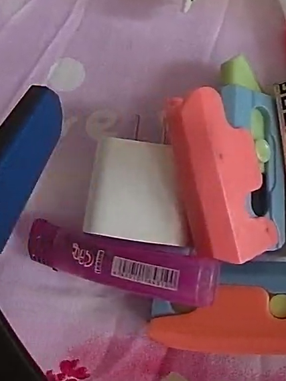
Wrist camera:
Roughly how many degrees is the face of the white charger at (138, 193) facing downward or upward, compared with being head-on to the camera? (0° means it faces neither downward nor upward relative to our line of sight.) 8 degrees up
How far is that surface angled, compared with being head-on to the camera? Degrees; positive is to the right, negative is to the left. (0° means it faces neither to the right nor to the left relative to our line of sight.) -5
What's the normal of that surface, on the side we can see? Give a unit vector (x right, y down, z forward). x=-0.08, y=-0.14, z=-0.99
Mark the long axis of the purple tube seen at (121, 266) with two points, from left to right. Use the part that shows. (27, 237) and (218, 284)
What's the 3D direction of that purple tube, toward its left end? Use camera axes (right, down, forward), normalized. x=-0.90, y=-0.13, z=0.42
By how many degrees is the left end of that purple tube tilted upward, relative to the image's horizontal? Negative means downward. 14
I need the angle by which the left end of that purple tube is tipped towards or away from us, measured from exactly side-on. 27 degrees away
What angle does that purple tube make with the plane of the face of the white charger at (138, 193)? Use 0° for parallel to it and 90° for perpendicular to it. 19 degrees
